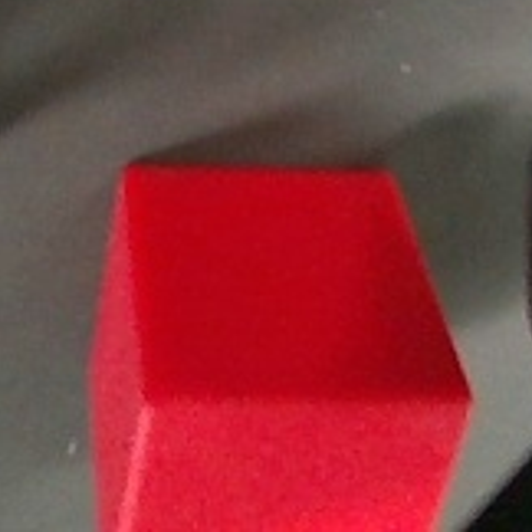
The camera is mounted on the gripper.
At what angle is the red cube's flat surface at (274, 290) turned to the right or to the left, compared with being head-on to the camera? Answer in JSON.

{"direction": "right", "degrees": 12}

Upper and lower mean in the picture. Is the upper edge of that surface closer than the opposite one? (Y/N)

N

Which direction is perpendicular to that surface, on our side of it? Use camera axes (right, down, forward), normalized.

(0.14, -0.70, -0.70)

